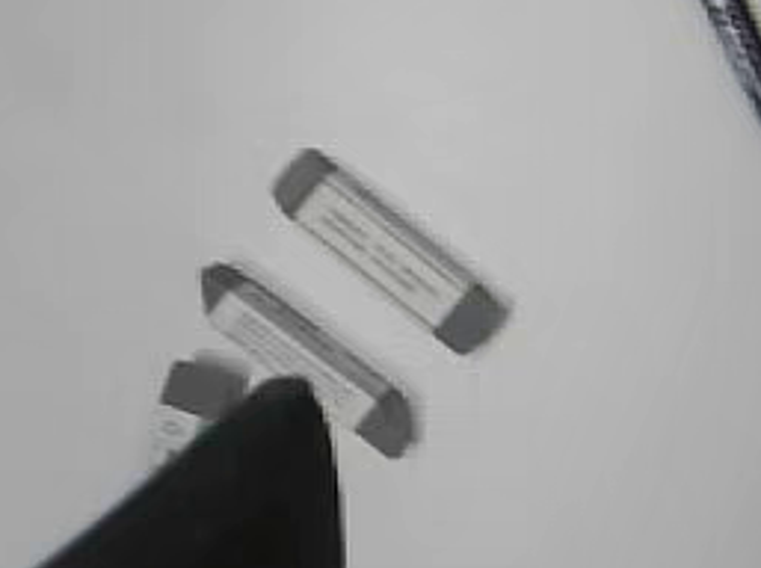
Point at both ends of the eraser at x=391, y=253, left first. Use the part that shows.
x=289, y=168 and x=491, y=336
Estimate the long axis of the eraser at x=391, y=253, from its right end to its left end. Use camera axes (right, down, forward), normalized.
x=-0.75, y=-0.65, z=0.12
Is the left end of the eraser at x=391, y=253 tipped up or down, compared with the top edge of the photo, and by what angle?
40 degrees up.
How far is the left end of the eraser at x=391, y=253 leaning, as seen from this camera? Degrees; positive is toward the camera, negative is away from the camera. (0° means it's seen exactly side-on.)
-7
